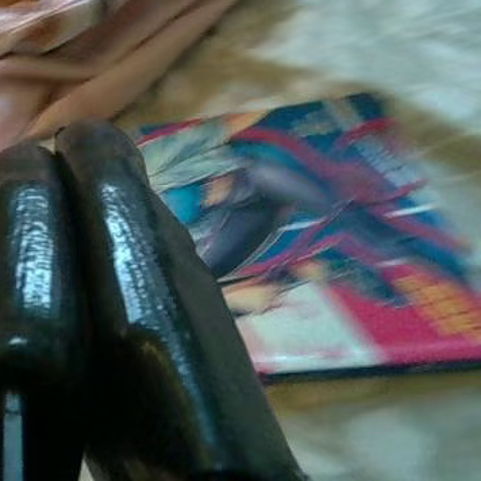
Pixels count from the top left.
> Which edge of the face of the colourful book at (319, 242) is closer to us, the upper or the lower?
the lower edge
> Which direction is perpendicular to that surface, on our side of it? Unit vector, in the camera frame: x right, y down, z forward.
(0.05, -0.51, -0.86)
